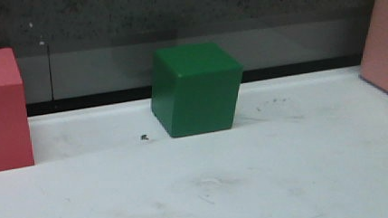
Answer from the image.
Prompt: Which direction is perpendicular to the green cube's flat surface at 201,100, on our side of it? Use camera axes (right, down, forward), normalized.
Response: x=0.37, y=0.47, z=-0.80

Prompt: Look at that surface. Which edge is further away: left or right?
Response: Right.

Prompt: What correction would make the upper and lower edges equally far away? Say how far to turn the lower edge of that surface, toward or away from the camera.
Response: Turn it 29 deg toward the camera.

